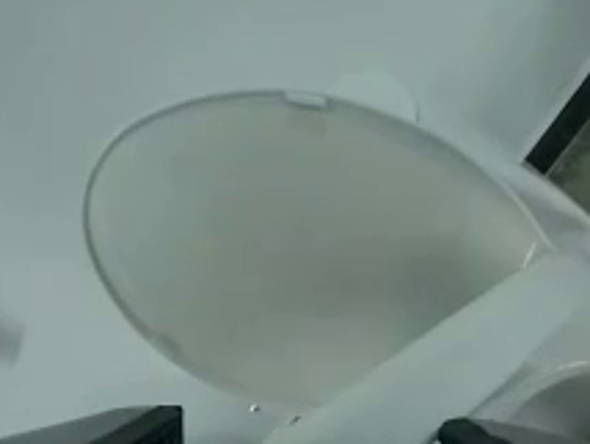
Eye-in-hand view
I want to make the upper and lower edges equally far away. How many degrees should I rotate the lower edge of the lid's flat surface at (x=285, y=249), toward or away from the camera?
Turn it 33° toward the camera.

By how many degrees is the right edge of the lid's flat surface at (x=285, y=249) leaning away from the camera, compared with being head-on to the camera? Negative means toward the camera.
2

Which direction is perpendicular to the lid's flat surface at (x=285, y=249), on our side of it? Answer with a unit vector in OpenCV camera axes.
[0.05, 0.49, -0.87]

